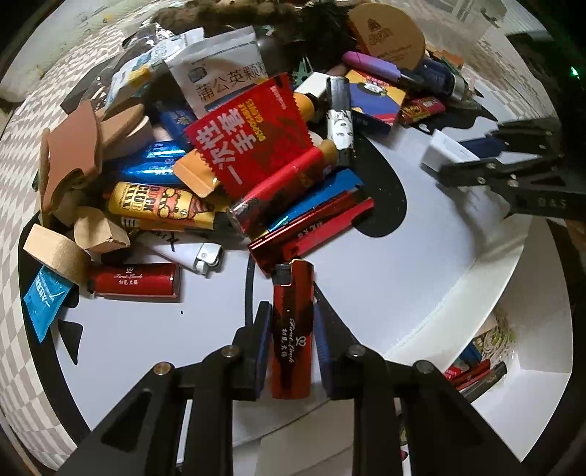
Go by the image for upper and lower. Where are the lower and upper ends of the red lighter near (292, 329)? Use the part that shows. (290, 399) and (293, 259)
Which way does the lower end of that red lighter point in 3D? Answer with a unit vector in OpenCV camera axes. [-0.02, 0.97, -0.23]
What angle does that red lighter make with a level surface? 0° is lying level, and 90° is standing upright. 2°.
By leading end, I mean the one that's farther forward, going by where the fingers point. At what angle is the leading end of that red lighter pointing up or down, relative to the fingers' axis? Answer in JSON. {"direction": "up", "degrees": 64}
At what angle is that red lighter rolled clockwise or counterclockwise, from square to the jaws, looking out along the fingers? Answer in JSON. {"direction": "clockwise", "degrees": 1}
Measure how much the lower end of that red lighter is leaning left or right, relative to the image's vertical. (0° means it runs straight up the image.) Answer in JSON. {"direction": "left", "degrees": 1}
